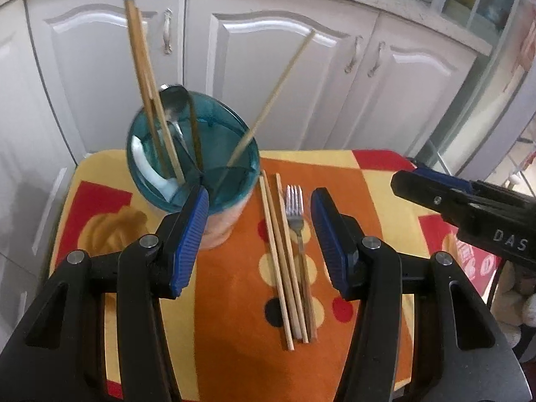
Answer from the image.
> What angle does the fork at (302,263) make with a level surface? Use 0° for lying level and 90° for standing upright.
1 degree
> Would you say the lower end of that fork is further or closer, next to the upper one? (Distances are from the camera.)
Closer
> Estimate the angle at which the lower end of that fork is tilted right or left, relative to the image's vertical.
Right by 8 degrees
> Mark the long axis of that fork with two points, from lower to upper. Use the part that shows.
(312,340) and (290,184)
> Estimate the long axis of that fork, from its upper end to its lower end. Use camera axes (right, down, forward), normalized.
(0.08, 0.84, -0.53)
